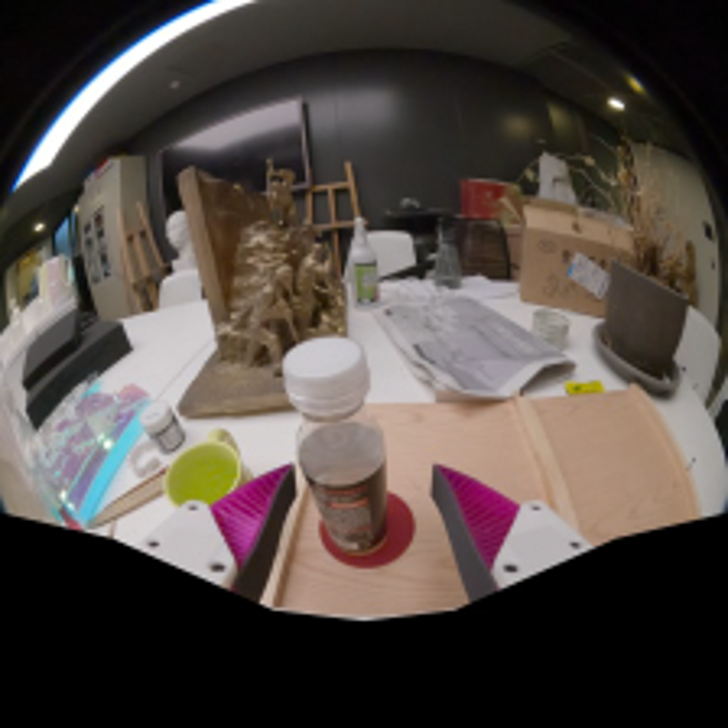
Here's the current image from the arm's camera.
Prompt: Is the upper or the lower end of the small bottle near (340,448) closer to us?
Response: upper

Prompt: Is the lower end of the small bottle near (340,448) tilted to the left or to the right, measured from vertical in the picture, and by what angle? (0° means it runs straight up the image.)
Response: right by 10 degrees

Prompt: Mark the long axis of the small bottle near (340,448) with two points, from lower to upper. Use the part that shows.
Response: (362,554) and (322,338)

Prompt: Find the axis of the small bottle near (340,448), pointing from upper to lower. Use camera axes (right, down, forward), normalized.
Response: x=0.08, y=0.90, z=0.44

